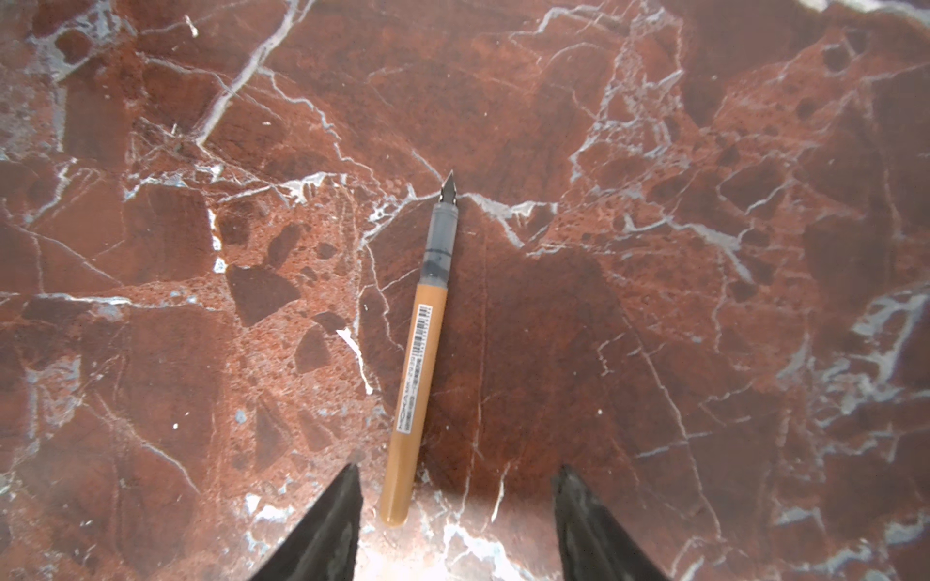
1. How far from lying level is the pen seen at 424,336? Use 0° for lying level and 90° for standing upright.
1°
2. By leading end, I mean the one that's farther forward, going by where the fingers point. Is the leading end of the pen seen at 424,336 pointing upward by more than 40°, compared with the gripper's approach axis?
yes
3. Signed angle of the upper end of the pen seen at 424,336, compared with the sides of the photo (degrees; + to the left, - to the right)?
-10
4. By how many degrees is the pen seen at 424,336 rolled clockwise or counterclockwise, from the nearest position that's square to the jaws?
CW by 12°
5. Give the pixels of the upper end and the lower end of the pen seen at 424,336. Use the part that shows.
452,172 and 391,525
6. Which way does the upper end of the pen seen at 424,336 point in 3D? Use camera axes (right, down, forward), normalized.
x=0.16, y=-0.97, z=0.16
